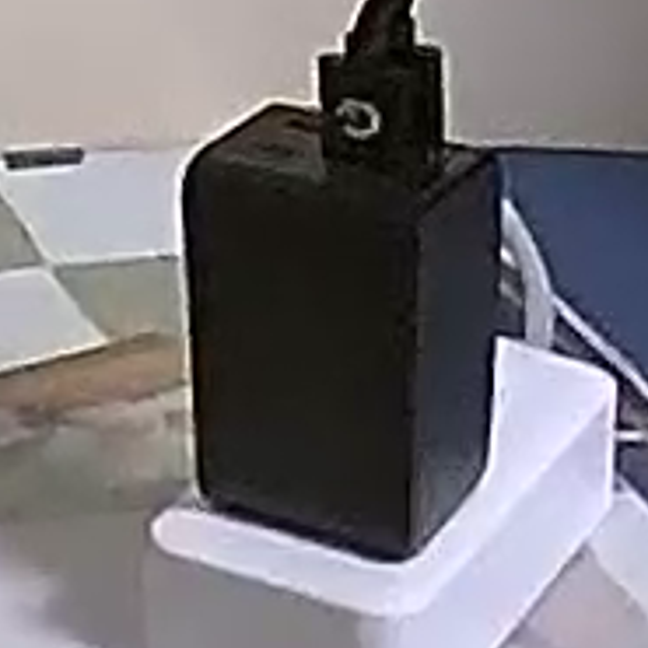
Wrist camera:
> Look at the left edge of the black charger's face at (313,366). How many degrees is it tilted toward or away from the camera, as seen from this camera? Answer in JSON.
{"direction": "away", "degrees": 23}
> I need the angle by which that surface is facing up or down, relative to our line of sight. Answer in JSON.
{"direction": "down", "degrees": 27}
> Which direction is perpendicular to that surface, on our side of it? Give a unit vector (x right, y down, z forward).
(-0.35, 0.40, -0.85)
